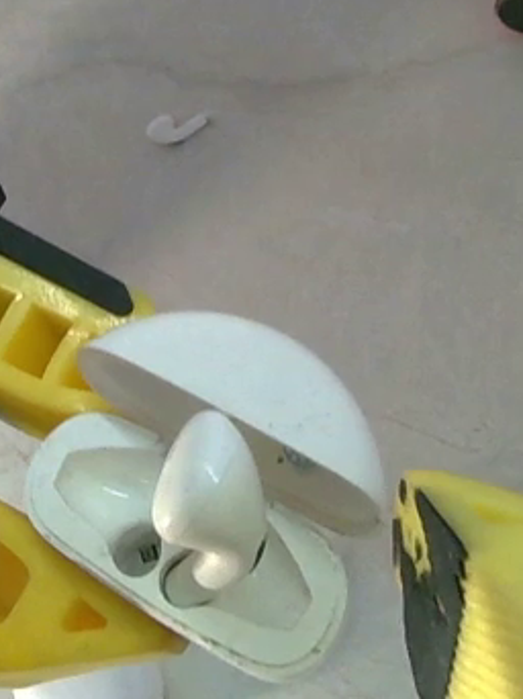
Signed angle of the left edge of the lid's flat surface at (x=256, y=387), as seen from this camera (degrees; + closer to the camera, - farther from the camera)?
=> 8
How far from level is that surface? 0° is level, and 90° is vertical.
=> 29°.
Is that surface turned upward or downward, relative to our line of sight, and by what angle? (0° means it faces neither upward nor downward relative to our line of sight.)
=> 25° up.
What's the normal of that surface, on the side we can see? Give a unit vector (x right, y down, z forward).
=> x=0.12, y=-0.46, z=-0.88
